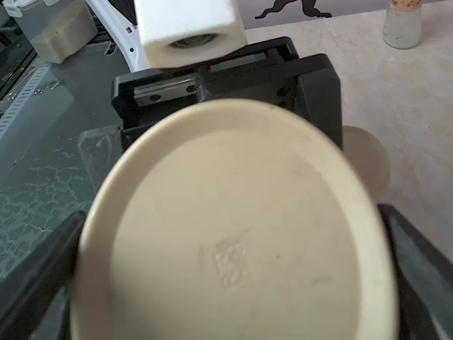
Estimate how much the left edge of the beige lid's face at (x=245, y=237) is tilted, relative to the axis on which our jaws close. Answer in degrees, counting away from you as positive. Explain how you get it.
Normal (right, down, forward): x=-0.07, y=-0.06, z=-1.00
Line between the fingertips: x=1.00, y=0.01, z=-0.03
Result: 3
